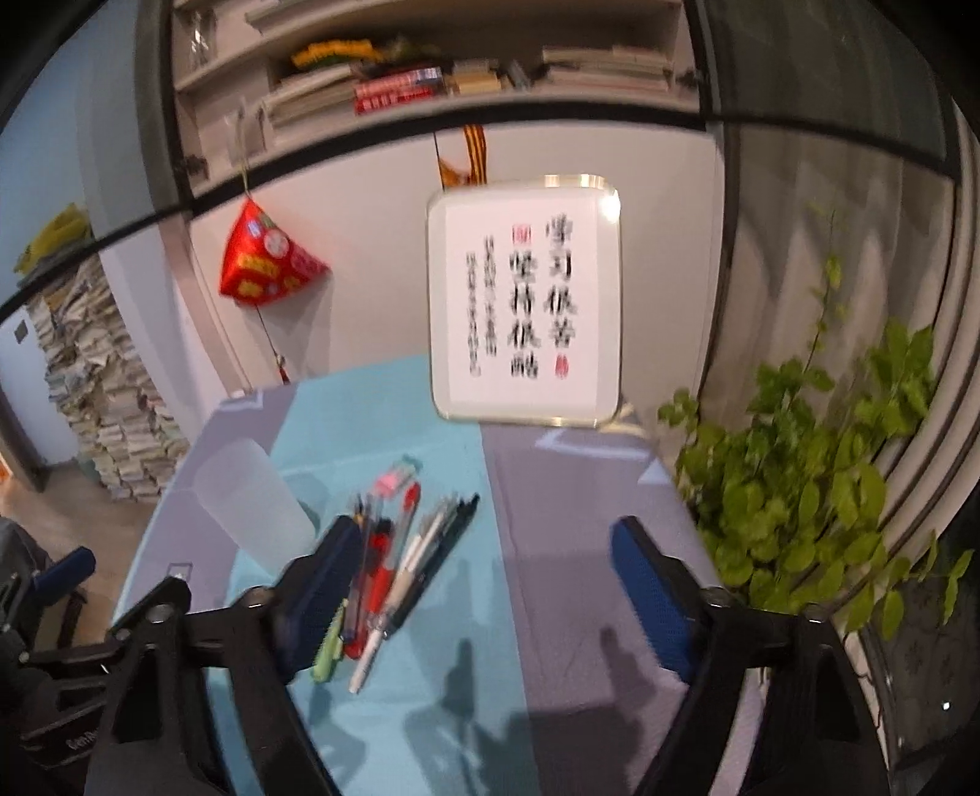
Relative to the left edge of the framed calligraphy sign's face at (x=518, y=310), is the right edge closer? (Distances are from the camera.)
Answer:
Yes
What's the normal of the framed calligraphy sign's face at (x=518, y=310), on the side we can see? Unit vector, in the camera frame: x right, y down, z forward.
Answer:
(-0.25, 0.20, -0.95)
